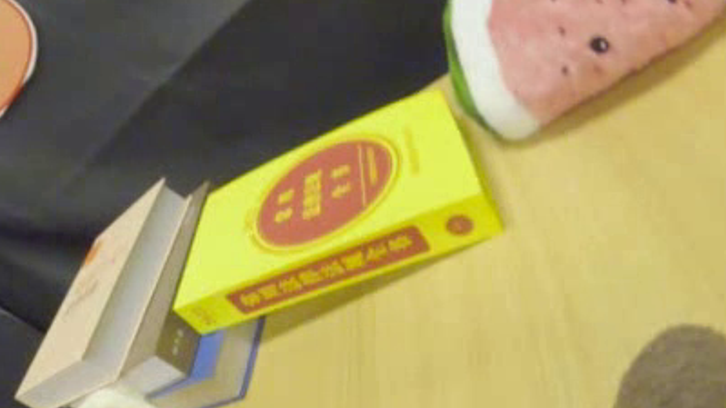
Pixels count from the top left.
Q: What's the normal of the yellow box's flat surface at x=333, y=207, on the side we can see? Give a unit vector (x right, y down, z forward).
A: [-0.49, -0.69, -0.54]
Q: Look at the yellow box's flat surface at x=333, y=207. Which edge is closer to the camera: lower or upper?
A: The lower edge.
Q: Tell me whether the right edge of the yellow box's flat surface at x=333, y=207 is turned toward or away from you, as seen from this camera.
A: Toward me.
